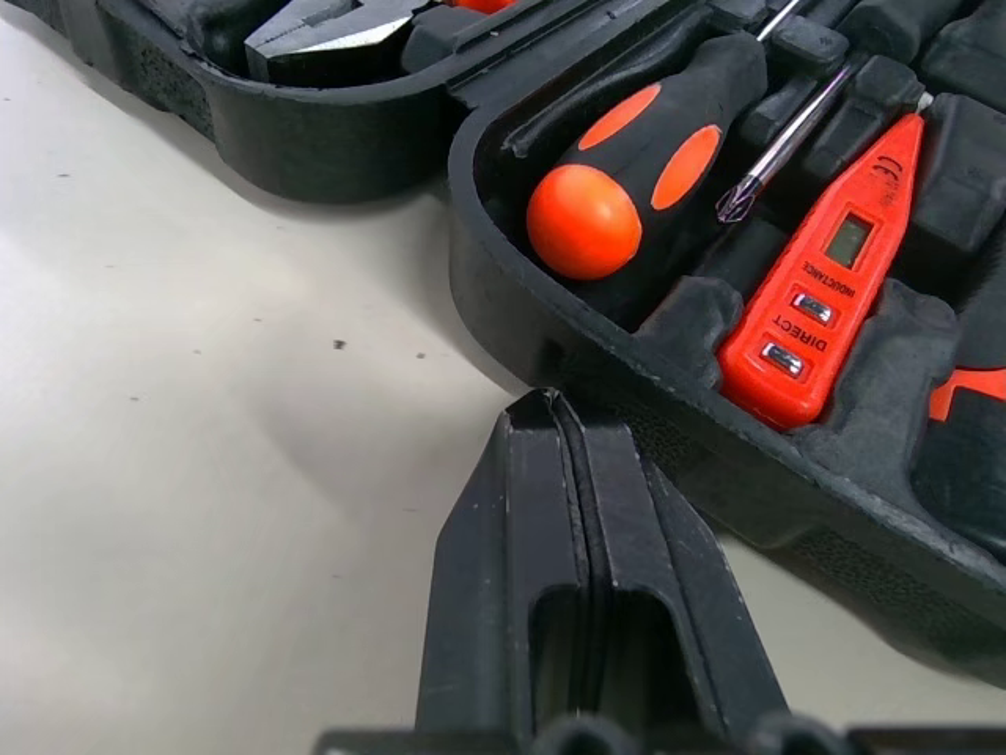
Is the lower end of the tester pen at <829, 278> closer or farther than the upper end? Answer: closer
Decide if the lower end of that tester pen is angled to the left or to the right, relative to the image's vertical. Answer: to the left
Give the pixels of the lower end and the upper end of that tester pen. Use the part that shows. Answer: <755, 419> and <914, 113>
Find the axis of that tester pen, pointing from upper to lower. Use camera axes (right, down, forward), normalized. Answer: (-0.57, 0.66, -0.49)
